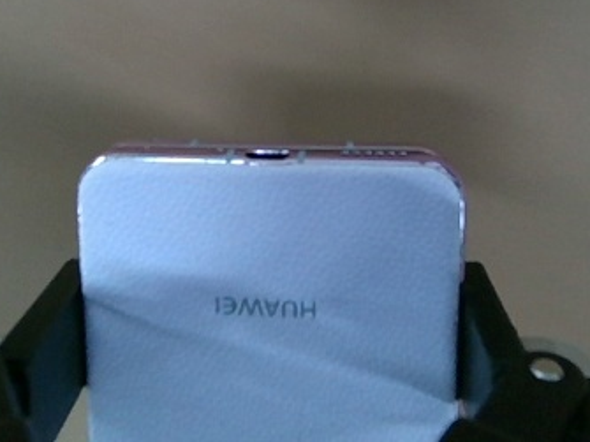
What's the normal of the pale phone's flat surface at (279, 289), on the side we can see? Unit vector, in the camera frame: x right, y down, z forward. (-0.06, 0.36, -0.93)
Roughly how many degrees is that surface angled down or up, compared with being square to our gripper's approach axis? 0°
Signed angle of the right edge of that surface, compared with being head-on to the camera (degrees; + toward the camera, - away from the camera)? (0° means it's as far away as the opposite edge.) 5
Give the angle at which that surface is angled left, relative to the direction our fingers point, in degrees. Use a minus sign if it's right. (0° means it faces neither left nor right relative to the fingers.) 2
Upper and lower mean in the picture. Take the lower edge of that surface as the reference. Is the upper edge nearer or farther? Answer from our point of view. Nearer
